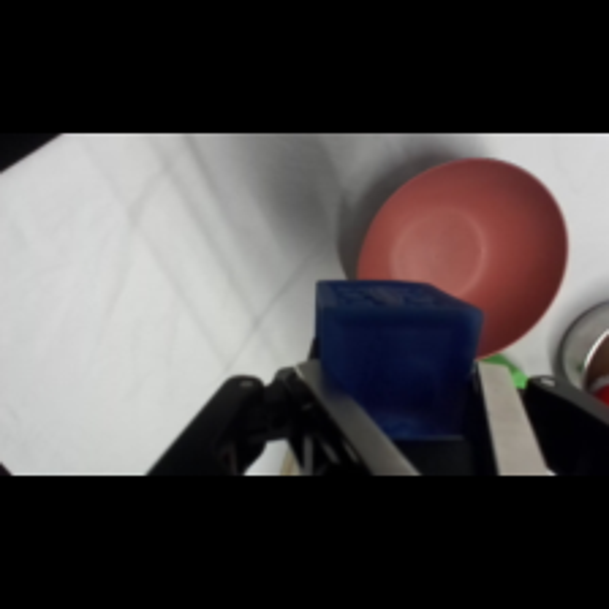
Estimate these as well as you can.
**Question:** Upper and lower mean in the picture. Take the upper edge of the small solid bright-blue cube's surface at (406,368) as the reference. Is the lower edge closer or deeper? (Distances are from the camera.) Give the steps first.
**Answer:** Normal (right, down, forward): x=-0.01, y=0.24, z=-0.97
Result: Deeper.

